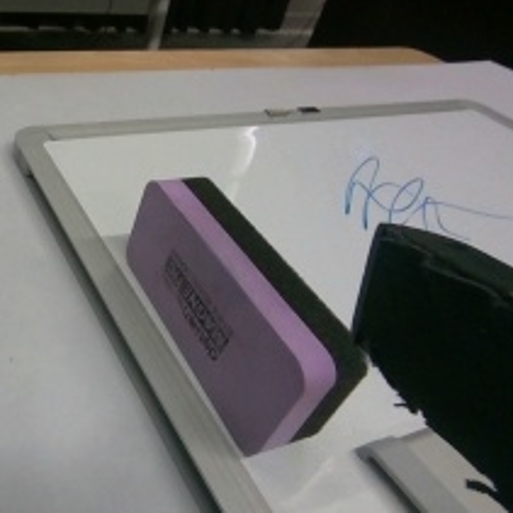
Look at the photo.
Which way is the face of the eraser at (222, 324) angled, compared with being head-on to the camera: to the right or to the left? to the left
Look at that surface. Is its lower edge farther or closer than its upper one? farther
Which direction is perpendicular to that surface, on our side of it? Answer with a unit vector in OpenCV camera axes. [-0.74, 0.09, -0.66]
